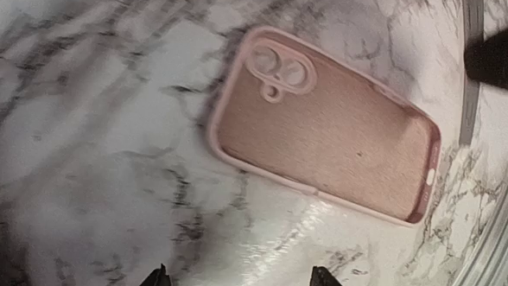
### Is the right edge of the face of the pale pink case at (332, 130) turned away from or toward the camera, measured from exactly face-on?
away

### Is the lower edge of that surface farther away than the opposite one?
no

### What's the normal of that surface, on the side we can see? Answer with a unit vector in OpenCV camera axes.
(0.28, -0.09, -0.95)

